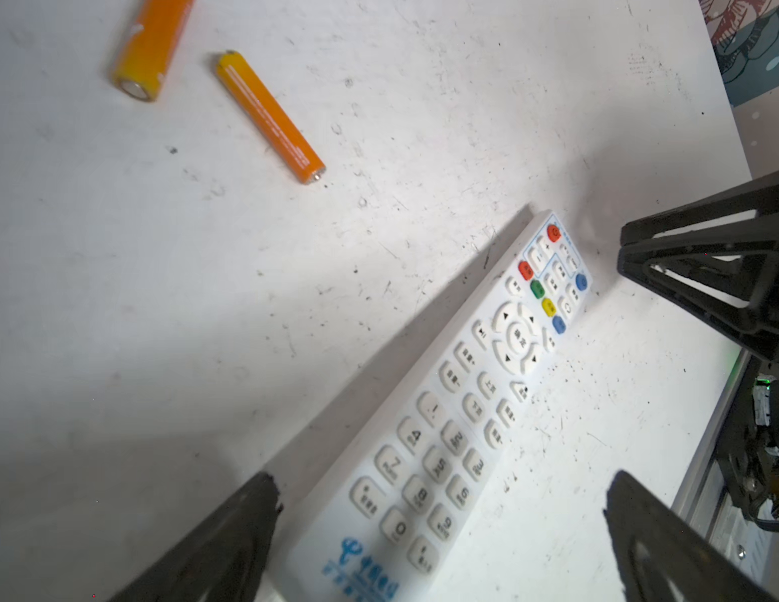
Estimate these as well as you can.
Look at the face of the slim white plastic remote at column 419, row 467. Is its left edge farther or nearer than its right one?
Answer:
nearer
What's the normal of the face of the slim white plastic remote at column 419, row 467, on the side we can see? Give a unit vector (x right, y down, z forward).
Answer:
x=0.41, y=-0.14, z=-0.90
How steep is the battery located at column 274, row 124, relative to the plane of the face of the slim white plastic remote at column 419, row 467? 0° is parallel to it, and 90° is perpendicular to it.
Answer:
1 deg
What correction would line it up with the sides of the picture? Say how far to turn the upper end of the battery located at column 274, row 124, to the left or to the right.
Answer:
turn it 37 deg right
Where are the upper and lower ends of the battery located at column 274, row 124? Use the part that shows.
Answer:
column 222, row 55 and column 316, row 180
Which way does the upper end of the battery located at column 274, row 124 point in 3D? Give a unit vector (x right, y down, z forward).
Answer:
x=-0.62, y=-0.76, z=-0.18
